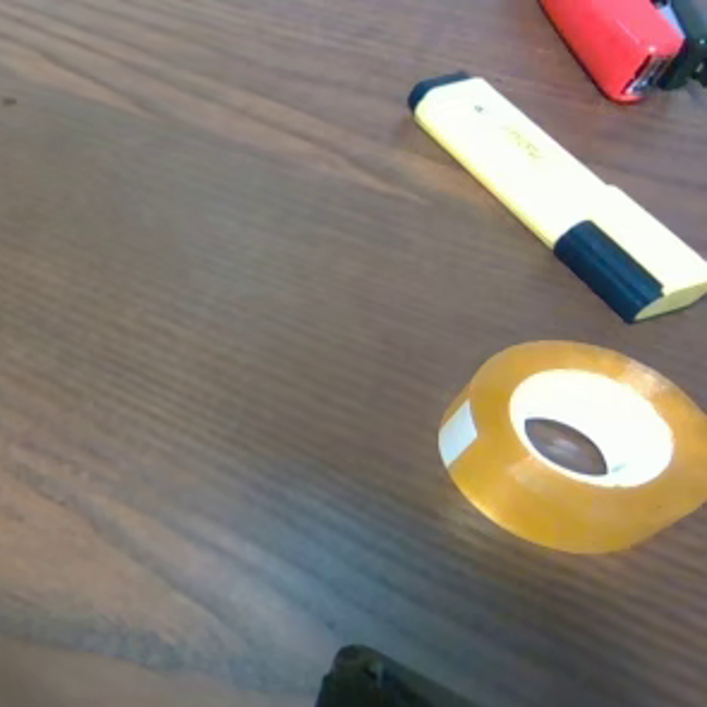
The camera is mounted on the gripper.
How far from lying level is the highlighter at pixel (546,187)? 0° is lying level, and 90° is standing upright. 1°
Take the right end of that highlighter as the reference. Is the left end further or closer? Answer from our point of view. Further
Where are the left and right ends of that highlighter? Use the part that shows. (423,80) and (686,305)
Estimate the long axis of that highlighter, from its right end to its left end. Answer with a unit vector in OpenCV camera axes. (-0.51, -0.74, 0.43)
